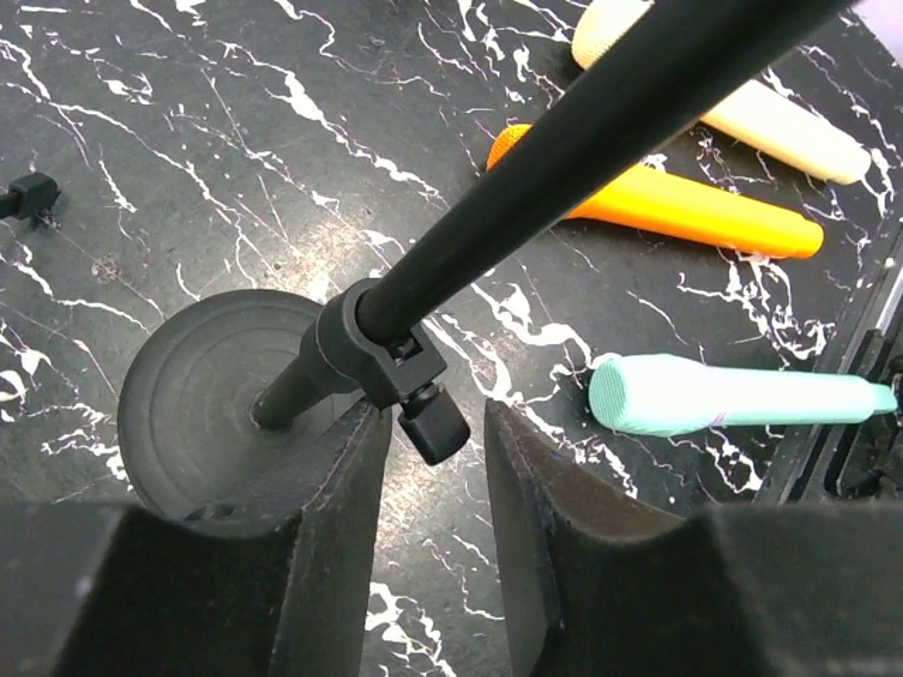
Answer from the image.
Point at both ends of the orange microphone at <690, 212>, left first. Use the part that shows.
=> <576, 185> and <821, 243>
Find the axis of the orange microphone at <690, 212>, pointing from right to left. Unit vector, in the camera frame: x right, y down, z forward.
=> [-0.92, -0.09, -0.37]
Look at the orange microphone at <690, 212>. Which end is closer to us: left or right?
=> left
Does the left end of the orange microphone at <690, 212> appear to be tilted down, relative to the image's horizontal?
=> no
